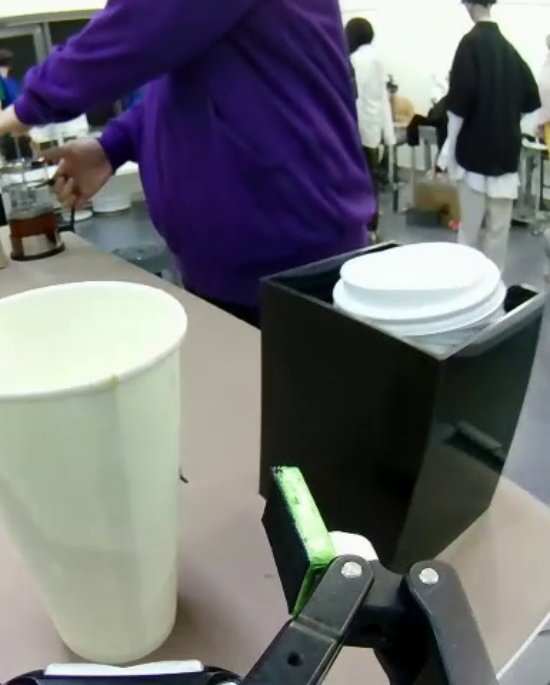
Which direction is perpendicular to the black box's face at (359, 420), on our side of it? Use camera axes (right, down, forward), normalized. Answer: [-0.76, 0.31, -0.58]
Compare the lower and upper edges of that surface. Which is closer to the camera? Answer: upper
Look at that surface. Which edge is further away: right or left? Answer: left
